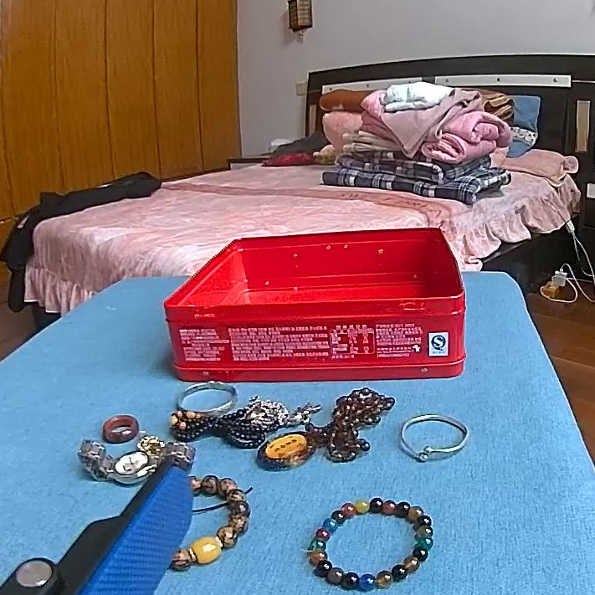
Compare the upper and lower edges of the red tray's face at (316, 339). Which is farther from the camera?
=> the lower edge
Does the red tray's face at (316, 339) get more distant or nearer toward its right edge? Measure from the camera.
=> nearer
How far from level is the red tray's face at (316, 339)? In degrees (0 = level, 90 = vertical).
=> 88 degrees
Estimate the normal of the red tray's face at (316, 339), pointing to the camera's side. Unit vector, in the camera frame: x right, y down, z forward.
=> x=-0.17, y=0.33, z=-0.93
